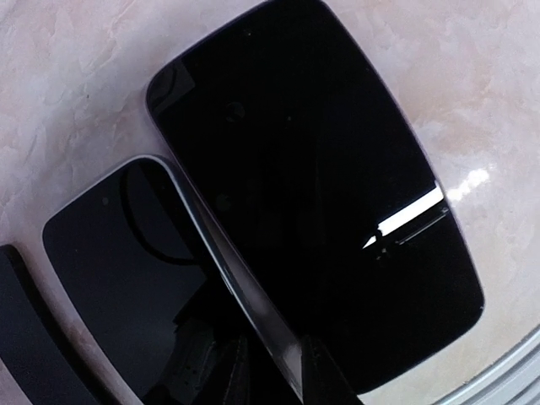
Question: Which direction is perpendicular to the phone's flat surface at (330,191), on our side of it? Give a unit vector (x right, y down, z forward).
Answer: x=-0.04, y=0.10, z=-0.99

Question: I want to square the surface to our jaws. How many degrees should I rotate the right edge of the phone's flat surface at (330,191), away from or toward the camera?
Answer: turn it 2° away from the camera

